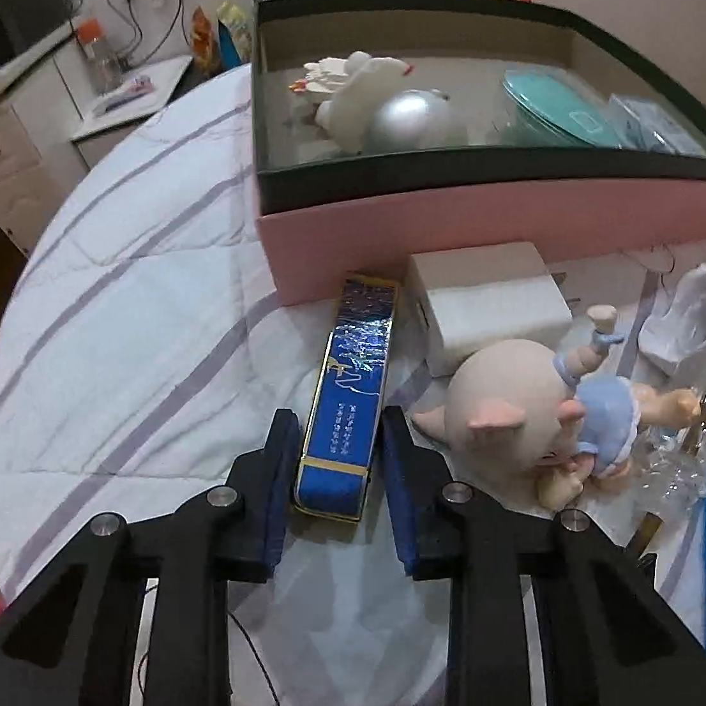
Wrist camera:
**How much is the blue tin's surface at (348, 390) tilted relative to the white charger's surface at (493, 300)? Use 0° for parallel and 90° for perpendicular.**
1°

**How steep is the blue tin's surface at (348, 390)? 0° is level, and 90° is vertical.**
2°

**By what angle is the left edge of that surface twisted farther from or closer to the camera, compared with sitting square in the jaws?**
Farther by 3°

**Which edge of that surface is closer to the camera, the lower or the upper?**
Lower

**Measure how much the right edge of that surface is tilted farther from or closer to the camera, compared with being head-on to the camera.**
0°

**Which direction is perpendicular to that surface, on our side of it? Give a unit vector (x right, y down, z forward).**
x=0.01, y=-0.44, z=-0.90

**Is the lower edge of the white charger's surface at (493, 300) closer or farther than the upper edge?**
Closer

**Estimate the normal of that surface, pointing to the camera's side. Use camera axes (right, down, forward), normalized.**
x=0.00, y=-0.45, z=-0.89

